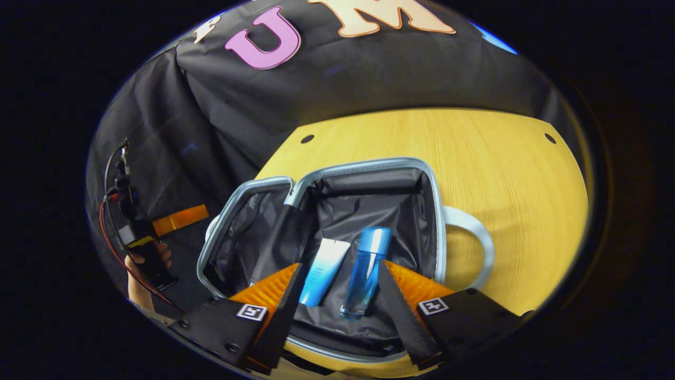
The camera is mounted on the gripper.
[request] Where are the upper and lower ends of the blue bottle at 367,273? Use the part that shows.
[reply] 381,227 and 348,318
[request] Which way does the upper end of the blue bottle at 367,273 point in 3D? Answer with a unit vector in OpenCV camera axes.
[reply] (0.27, -0.92, 0.29)
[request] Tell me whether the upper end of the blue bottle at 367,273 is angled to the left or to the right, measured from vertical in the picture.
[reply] right
